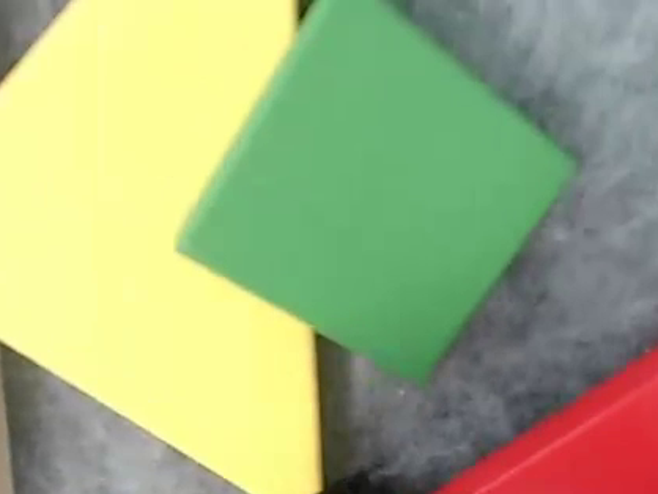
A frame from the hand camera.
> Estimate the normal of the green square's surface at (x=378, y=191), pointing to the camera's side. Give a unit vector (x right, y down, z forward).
(0.03, 0.24, -0.97)
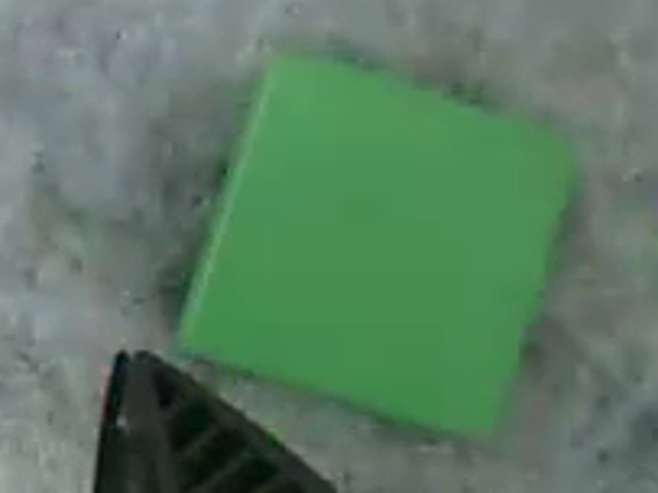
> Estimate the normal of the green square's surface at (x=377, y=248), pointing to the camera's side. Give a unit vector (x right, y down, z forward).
(0.18, 0.05, -0.98)
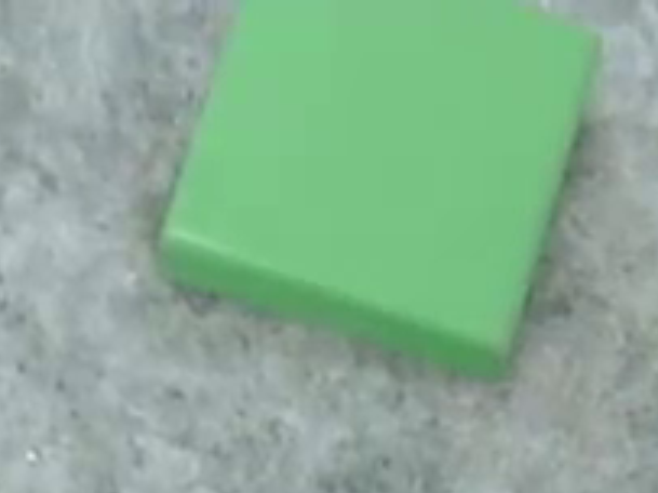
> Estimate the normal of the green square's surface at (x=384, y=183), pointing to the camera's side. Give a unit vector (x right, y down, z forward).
(0.10, -0.37, -0.92)
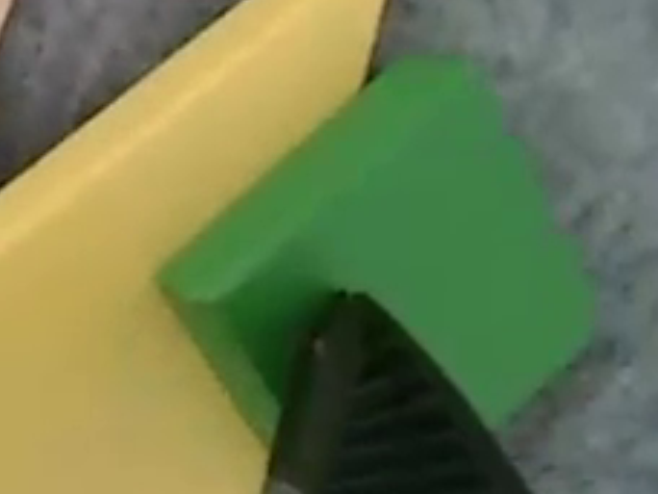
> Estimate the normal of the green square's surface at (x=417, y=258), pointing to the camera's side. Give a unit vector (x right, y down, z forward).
(0.60, 0.29, -0.74)
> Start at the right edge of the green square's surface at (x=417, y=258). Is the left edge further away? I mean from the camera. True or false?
false
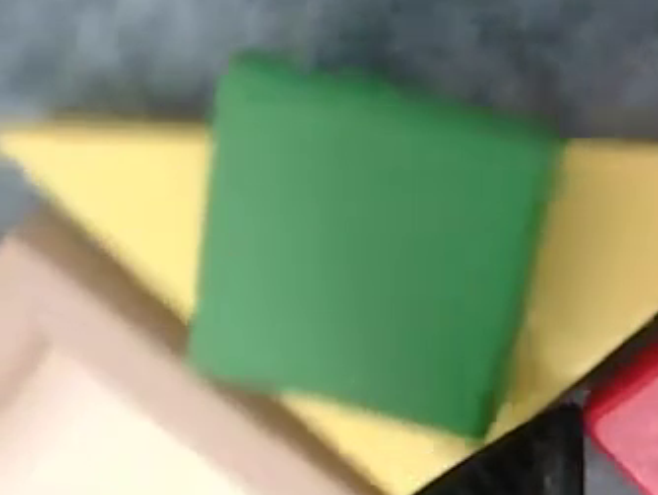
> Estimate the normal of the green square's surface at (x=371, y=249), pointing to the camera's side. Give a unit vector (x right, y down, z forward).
(-0.35, 0.33, -0.88)
